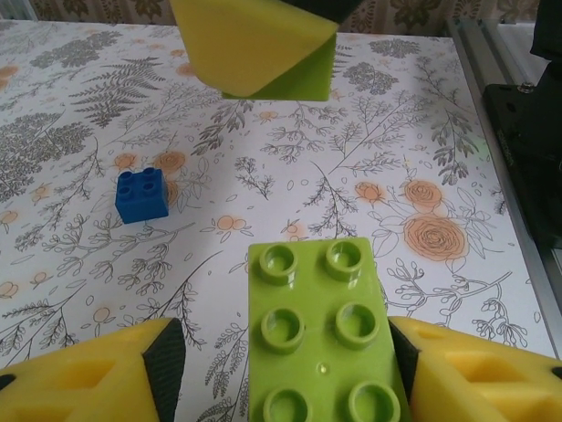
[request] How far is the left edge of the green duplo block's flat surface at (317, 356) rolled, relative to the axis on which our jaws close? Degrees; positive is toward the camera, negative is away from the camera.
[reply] -1
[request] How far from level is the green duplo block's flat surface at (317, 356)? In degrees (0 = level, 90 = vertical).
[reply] 6 deg
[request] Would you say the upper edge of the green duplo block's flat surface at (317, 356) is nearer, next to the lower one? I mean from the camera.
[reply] no
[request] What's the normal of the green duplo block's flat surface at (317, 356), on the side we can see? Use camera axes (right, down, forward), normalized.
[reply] x=-0.01, y=-0.61, z=-0.79
